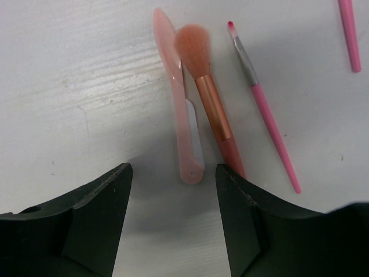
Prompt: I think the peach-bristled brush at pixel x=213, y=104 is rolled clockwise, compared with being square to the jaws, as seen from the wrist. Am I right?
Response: No

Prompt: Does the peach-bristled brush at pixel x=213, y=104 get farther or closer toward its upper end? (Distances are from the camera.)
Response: Closer

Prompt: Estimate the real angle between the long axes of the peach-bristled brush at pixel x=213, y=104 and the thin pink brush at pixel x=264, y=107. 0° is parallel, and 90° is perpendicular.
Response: 6 deg

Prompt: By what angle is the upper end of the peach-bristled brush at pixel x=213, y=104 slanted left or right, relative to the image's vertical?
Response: 19 deg left

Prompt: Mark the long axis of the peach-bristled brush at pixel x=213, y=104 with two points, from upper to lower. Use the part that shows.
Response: x=185, y=25 and x=239, y=178

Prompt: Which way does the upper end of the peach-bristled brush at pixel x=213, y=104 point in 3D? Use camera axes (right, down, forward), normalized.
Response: x=-0.36, y=-0.90, z=-0.24

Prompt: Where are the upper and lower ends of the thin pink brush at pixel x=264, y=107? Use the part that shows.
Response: x=228, y=21 and x=299, y=193

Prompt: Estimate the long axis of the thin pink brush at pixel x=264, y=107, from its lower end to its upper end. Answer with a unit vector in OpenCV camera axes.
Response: x=-0.45, y=-0.86, z=-0.22

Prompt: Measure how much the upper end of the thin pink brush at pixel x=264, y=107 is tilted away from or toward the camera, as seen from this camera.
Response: 16 deg toward

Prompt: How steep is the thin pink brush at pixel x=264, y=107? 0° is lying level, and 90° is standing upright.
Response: 0 deg

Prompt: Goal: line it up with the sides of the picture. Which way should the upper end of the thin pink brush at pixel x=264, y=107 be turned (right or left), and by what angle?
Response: Turn it 22 deg right

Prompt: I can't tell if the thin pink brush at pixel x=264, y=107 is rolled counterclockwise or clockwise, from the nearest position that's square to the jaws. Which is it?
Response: Counterclockwise

